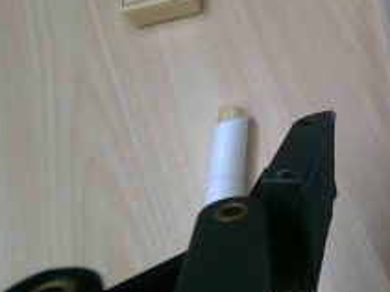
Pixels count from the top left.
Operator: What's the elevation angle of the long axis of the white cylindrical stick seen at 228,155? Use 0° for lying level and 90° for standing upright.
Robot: 0°
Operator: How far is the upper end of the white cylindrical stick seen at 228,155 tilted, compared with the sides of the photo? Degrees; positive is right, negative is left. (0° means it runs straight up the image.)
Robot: 7
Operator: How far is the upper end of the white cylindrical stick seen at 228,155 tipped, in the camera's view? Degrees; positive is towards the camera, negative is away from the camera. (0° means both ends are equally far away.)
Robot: -18
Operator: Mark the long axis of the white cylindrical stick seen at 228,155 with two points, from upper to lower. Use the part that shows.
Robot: 234,107 and 221,205
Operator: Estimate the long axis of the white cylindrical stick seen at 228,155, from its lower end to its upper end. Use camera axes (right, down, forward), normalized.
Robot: (0.13, -0.94, 0.32)
